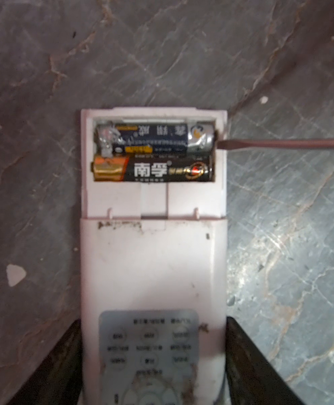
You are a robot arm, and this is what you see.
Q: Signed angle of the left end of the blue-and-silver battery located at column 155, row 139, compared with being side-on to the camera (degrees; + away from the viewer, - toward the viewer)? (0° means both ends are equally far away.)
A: -3
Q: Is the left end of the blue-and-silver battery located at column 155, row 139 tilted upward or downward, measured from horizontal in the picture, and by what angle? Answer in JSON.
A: {"direction": "none", "degrees": 0}
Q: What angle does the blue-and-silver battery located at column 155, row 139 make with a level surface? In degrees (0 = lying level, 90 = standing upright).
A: 1 degree.
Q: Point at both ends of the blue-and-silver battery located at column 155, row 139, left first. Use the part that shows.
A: column 96, row 139 and column 215, row 139
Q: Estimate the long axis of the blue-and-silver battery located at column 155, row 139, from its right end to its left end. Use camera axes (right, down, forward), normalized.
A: x=-1.00, y=0.01, z=-0.10
